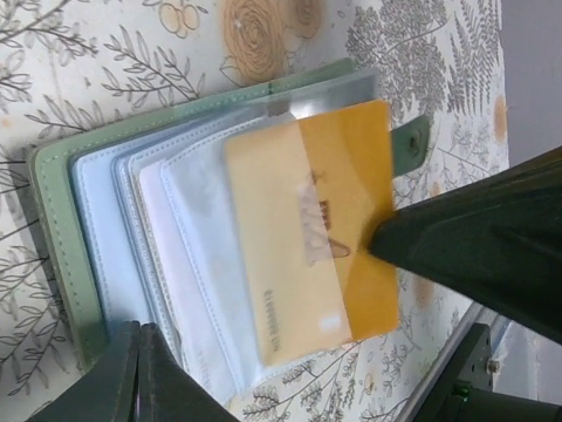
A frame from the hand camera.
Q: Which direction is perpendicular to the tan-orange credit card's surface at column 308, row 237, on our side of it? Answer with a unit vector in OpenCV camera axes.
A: [0.42, 0.17, -0.89]
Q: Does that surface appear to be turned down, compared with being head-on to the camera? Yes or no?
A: Yes
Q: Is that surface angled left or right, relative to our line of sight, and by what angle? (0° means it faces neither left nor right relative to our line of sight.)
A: 29 degrees right
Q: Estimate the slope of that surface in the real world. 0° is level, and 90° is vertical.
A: 34 degrees
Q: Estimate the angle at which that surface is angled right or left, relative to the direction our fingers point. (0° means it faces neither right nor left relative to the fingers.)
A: 13 degrees right
